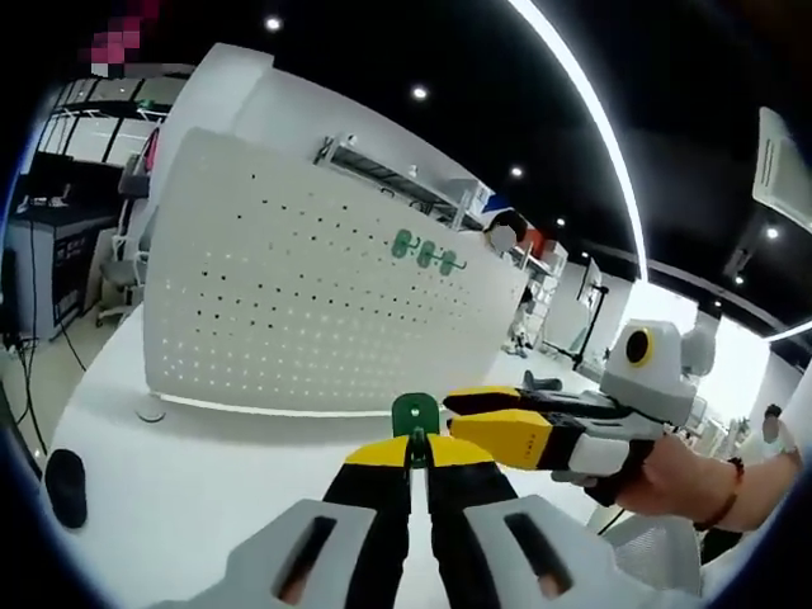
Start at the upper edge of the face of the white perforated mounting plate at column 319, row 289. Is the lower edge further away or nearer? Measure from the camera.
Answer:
Further away.
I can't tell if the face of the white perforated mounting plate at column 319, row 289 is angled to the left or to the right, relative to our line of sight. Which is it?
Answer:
Right.
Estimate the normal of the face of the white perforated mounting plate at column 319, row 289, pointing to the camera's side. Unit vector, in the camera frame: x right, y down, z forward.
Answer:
[0.52, 0.32, -0.79]
